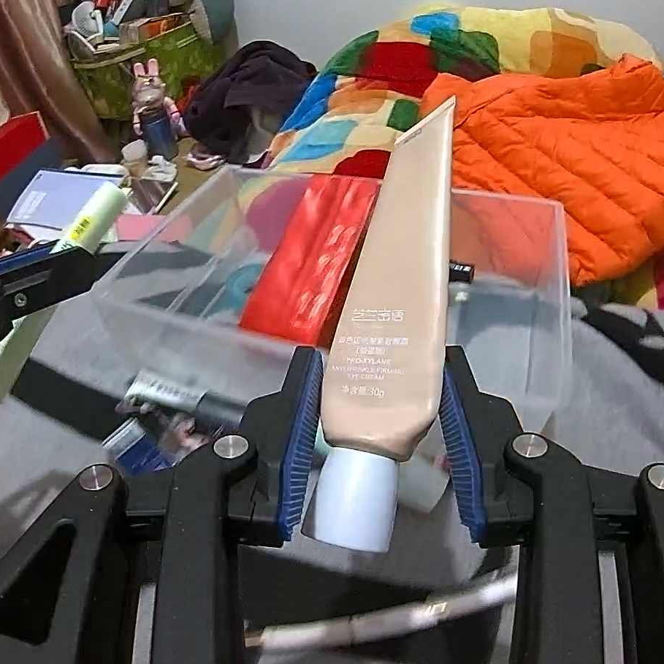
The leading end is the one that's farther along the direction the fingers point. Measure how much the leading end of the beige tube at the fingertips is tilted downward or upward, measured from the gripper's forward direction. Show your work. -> Ends: upper (x=436, y=96); lower (x=347, y=547)
Axis, lower to upper (right, down, forward): x=0.24, y=-0.91, z=0.35
Fingers: x=0.08, y=-0.43, z=0.90
Result: Up by 43°.
